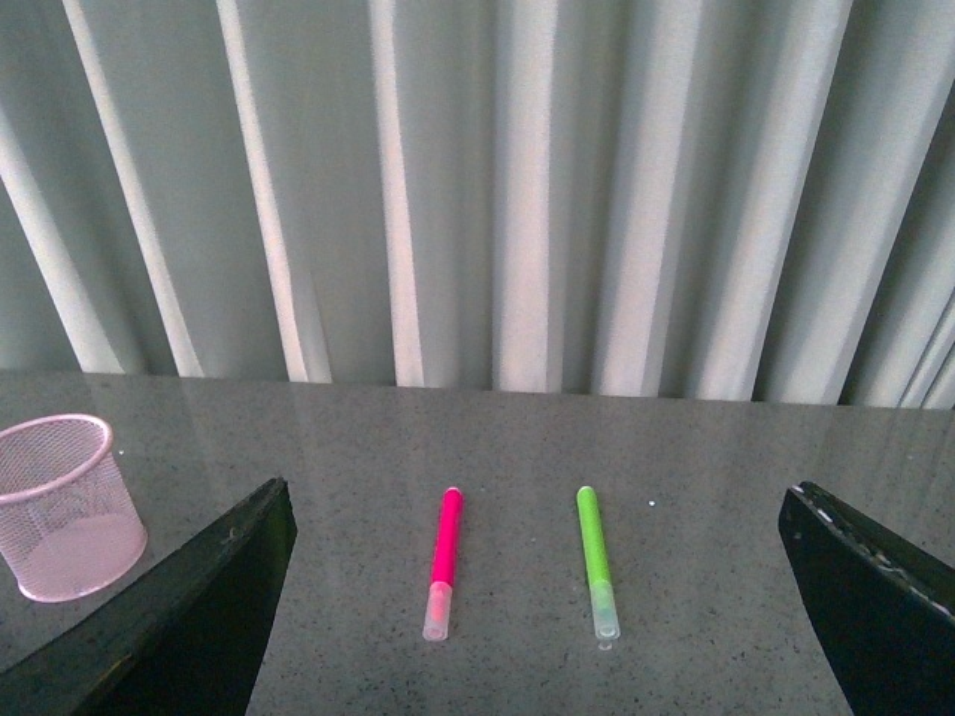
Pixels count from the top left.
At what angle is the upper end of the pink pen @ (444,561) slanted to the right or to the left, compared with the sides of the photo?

right by 7°

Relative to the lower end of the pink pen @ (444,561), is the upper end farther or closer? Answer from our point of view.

farther

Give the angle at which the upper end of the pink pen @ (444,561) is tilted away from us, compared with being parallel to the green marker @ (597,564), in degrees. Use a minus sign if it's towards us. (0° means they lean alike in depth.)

0

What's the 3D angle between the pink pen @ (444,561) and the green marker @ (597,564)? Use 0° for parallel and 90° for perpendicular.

0°

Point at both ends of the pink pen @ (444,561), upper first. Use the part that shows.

(453,487) and (434,641)

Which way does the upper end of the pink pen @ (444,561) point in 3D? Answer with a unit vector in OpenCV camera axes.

x=0.05, y=-0.48, z=0.87

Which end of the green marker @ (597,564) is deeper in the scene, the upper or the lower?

upper

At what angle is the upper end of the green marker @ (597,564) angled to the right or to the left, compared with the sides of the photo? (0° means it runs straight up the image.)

left by 9°

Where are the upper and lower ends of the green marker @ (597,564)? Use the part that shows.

(585,486) and (610,649)

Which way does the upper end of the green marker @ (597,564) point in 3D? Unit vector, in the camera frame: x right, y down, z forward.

x=0.05, y=-0.49, z=0.87

